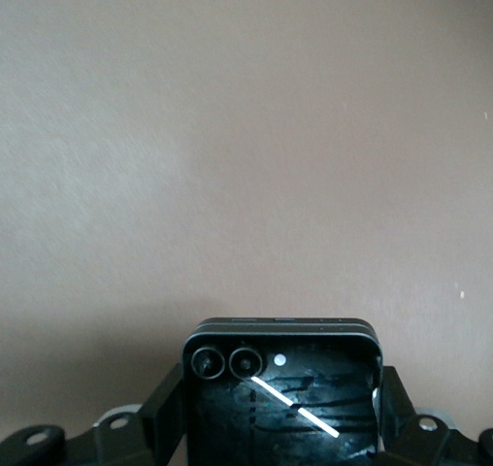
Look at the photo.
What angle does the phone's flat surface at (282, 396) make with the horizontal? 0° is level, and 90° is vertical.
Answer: 26°.
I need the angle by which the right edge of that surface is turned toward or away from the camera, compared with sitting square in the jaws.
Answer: Away by 1°.
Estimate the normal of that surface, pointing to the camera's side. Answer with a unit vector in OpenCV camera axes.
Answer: [-0.15, 0.06, -0.99]
